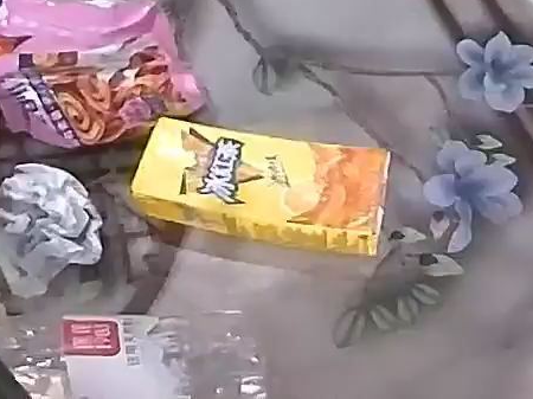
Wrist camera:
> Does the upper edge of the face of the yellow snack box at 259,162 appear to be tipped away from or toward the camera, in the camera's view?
Away from the camera
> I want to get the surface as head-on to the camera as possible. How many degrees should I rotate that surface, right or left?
Turn it 7 deg right
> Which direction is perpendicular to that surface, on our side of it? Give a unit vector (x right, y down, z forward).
x=-0.10, y=-0.43, z=-0.90
